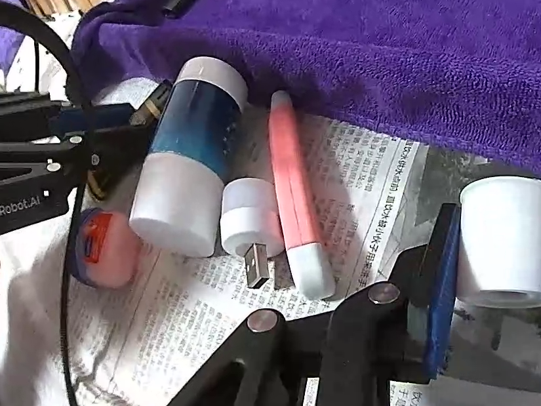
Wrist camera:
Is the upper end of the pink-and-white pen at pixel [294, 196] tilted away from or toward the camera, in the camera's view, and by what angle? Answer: away by 35°
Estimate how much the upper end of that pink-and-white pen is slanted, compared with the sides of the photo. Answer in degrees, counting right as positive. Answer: -11
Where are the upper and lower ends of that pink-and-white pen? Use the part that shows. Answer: [279, 91] and [320, 299]
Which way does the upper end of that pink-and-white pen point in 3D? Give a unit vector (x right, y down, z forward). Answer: [-0.12, -0.84, 0.53]
